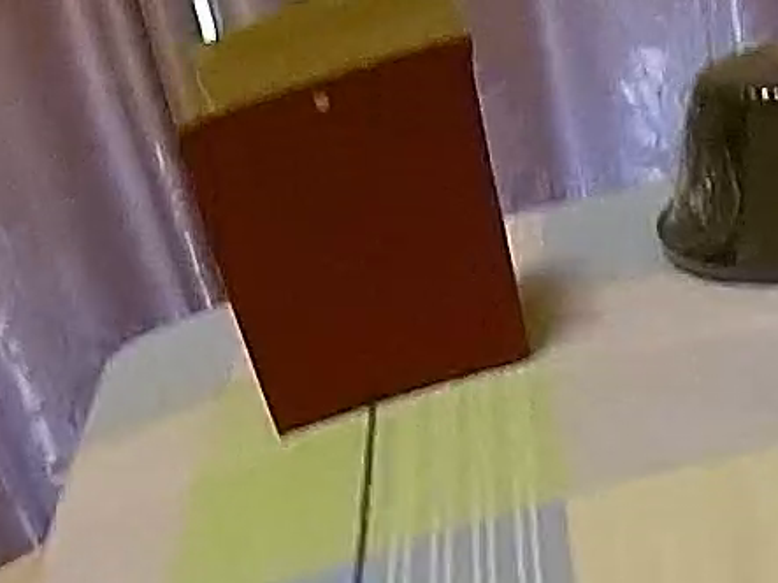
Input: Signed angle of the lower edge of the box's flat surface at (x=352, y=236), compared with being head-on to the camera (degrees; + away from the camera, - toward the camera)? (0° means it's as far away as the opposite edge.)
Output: 22
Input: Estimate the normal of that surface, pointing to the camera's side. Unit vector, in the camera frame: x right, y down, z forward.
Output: [0.08, 0.41, -0.91]
